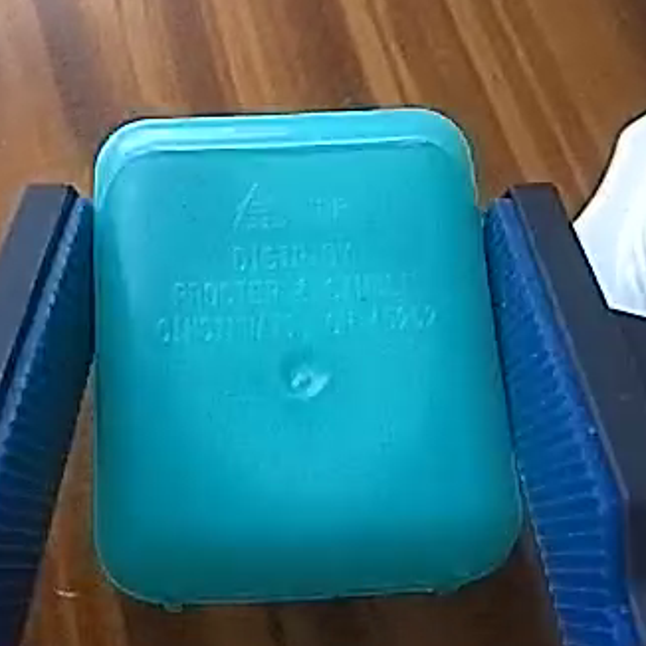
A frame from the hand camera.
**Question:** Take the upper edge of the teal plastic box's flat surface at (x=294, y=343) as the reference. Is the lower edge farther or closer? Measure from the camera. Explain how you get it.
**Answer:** Normal (right, down, forward): (0.04, -0.19, -0.98)
Result: closer

